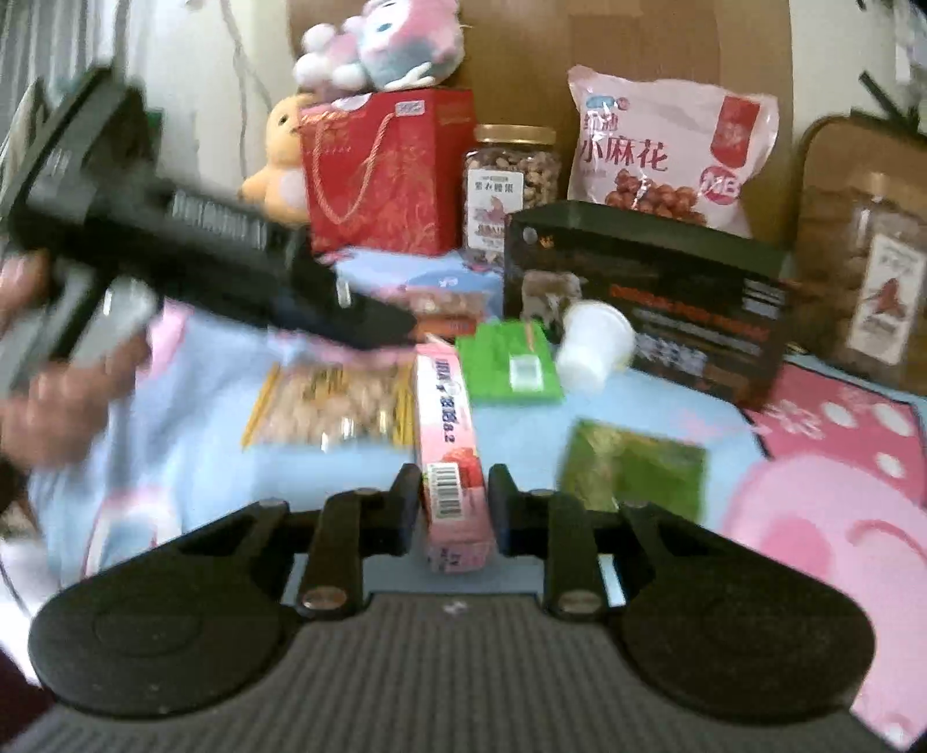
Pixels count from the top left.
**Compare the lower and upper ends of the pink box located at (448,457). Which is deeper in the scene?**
The upper end

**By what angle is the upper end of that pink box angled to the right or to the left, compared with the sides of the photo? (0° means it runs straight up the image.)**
To the left by 7 degrees

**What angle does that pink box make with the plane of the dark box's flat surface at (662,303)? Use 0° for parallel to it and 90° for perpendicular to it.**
46 degrees

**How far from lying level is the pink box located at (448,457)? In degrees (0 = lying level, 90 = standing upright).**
9 degrees

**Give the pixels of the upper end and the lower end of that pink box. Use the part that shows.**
(434,342) and (463,572)

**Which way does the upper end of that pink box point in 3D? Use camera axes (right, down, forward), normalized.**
x=-0.12, y=-0.66, z=0.74

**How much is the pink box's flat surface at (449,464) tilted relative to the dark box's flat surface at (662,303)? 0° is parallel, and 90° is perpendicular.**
81 degrees

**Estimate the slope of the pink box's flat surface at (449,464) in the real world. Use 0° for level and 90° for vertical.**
9 degrees

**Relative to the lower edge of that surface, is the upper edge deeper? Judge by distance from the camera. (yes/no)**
Yes

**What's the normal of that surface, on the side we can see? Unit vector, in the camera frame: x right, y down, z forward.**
x=0.01, y=-0.75, z=-0.67

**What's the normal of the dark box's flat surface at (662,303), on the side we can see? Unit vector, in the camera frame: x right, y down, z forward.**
x=-0.59, y=0.40, z=-0.70

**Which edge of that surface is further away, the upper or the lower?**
The lower edge

